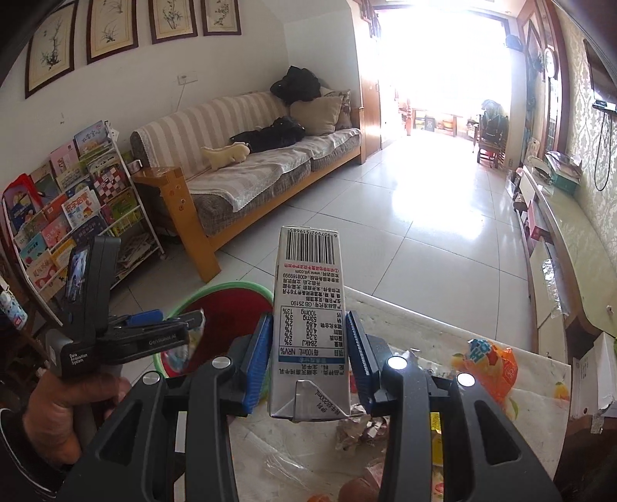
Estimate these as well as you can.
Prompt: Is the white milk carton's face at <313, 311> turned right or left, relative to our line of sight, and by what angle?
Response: Right by 8°

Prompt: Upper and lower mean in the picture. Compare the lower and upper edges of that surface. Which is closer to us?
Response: Lower

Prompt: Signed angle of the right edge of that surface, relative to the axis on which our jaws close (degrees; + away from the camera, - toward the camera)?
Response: 6

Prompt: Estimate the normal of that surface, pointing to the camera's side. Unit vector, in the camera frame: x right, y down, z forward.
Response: x=0.11, y=-0.55, z=-0.83

